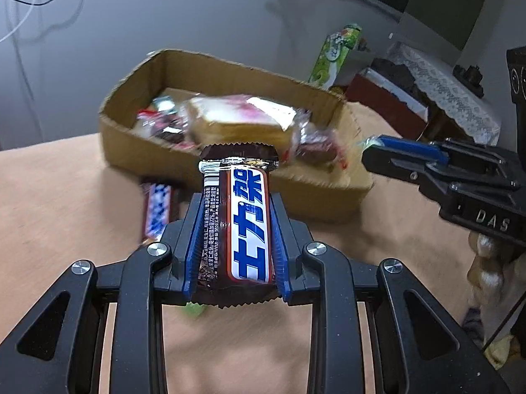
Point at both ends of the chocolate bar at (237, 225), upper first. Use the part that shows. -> (236, 144) and (237, 306)
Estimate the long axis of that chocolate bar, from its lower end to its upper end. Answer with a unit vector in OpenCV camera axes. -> x=-0.06, y=-0.87, z=0.48
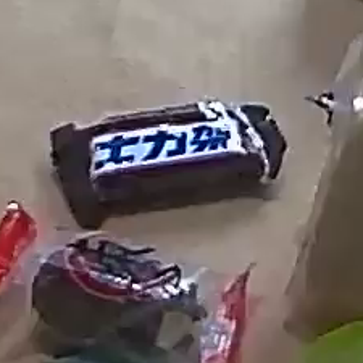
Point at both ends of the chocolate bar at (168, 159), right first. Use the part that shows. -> (284, 139) and (53, 175)
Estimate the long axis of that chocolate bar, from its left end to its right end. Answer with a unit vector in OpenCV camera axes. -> x=0.95, y=-0.16, z=0.28
